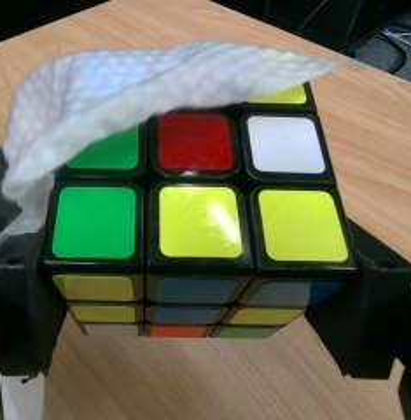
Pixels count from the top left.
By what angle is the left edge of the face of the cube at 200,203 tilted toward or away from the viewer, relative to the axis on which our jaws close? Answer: away from the viewer by 3 deg
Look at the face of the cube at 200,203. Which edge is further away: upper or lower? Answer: the upper edge
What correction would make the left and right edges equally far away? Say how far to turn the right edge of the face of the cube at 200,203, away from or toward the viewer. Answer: turn it toward the viewer by 6 deg
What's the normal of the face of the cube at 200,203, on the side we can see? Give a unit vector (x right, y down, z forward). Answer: x=0.11, y=-0.39, z=-0.92
